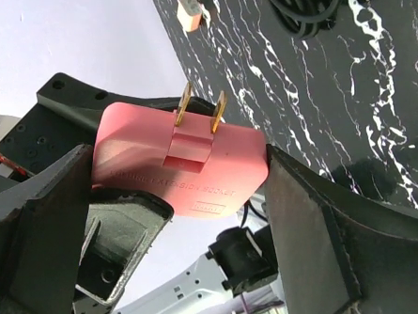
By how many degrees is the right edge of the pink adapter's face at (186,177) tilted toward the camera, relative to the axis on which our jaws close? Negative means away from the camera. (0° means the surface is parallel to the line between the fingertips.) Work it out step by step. Normal (right, down, forward): [0.04, 0.74, -0.67]
Line between the fingertips: [1.00, -0.01, 0.06]
Result: 1
